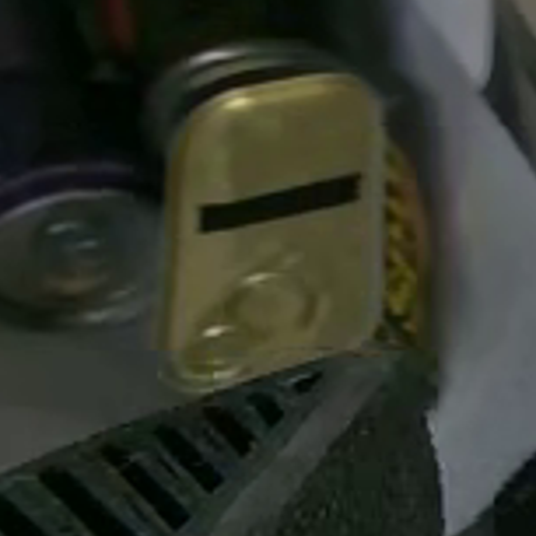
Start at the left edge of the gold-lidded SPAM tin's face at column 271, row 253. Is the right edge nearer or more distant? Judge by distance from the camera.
Nearer
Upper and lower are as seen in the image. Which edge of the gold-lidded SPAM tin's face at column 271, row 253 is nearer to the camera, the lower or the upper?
Lower
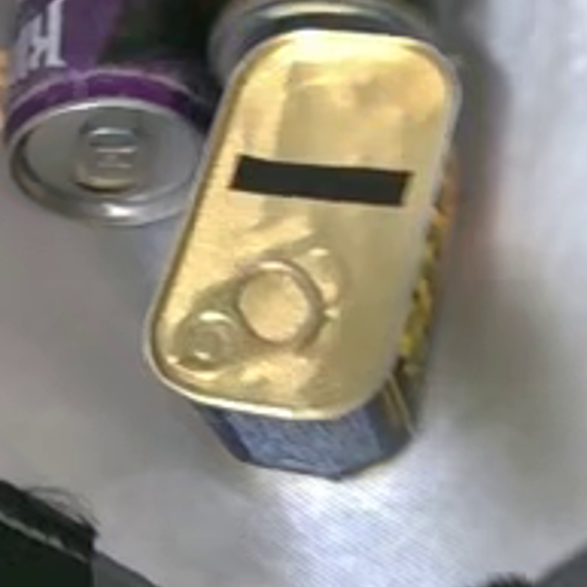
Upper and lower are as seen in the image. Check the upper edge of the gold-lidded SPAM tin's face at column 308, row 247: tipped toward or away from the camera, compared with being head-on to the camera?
Away
